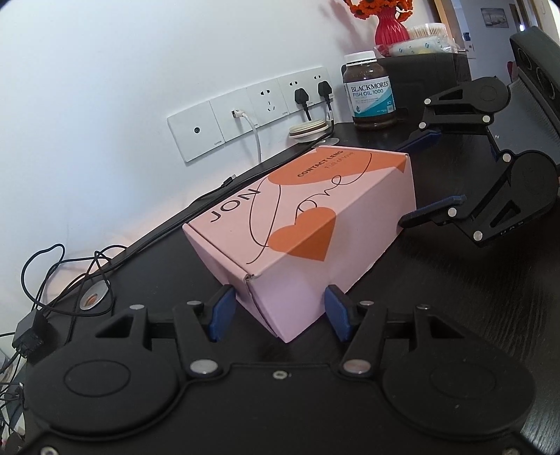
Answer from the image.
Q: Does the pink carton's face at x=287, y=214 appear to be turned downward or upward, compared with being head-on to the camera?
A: Up.
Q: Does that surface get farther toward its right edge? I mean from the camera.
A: No.
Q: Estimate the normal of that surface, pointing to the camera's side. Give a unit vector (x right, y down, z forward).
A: (-0.28, -0.80, -0.53)
